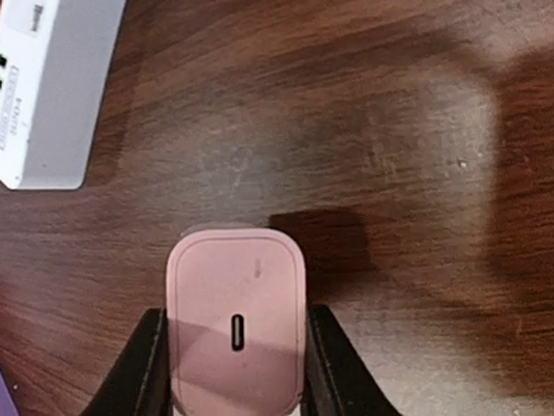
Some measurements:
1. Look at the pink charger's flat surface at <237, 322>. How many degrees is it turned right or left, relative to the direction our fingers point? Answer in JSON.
{"direction": "left", "degrees": 3}
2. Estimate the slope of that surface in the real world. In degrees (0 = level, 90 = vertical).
35 degrees
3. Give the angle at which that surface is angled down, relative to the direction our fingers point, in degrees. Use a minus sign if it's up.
-40
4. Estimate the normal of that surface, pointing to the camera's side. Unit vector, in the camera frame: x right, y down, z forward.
x=0.05, y=0.00, z=-1.00
